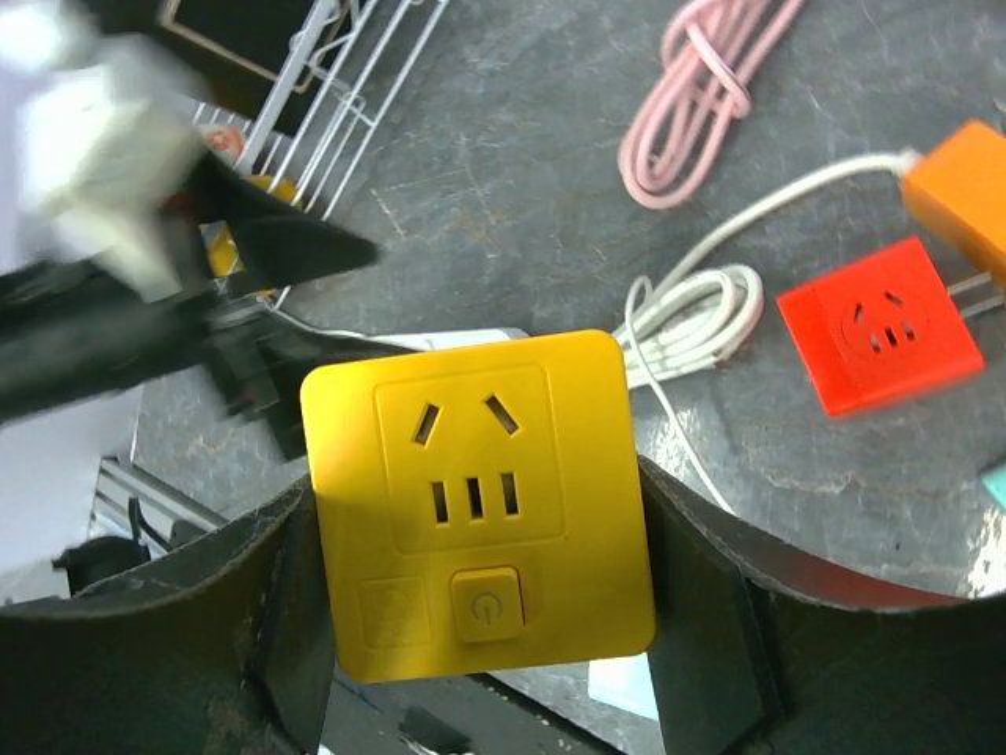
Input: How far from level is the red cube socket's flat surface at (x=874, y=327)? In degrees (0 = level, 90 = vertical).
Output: 1 deg
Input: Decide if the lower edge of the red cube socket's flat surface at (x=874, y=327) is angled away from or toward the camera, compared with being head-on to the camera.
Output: toward
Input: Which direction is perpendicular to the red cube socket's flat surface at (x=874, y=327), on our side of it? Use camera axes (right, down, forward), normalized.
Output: x=-0.58, y=-0.09, z=-0.81
